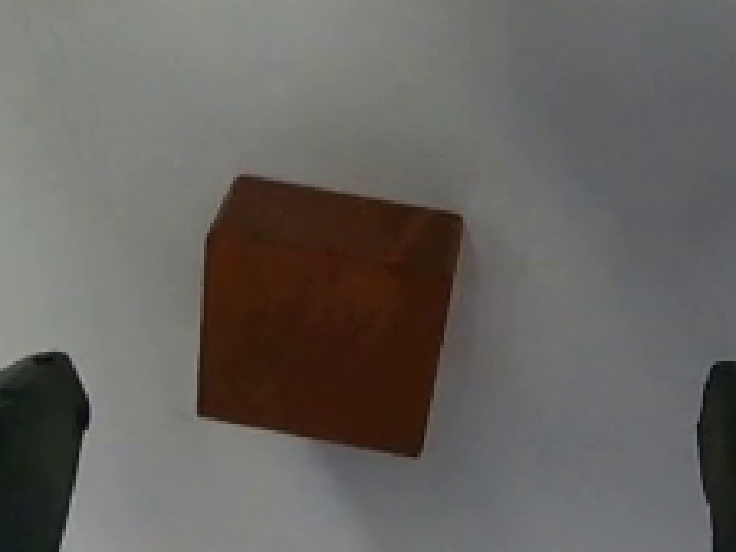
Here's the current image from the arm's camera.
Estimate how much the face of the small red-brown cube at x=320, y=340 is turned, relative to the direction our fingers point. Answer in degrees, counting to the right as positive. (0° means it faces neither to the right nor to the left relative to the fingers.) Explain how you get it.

Normal (right, down, forward): x=-0.12, y=0.56, z=-0.82
Fingers: x=0.04, y=-0.79, z=0.61
Result: -4

